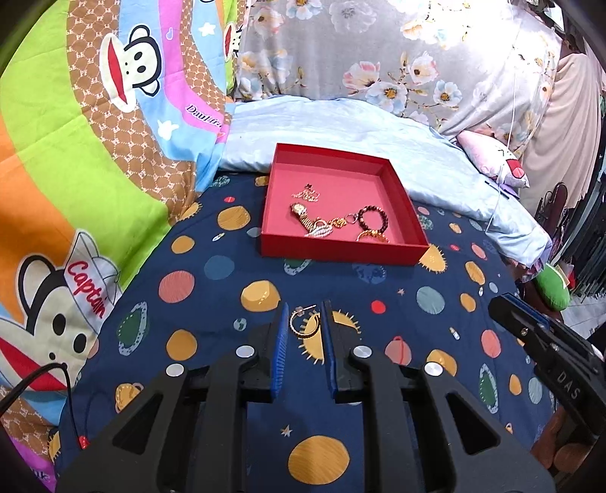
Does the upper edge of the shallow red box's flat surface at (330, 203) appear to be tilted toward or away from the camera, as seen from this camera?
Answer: Away from the camera
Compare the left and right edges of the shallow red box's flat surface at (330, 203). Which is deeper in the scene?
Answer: The right edge
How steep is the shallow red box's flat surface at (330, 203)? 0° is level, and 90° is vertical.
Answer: 9°
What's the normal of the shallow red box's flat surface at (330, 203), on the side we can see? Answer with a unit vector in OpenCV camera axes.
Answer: x=0.13, y=-0.61, z=-0.78
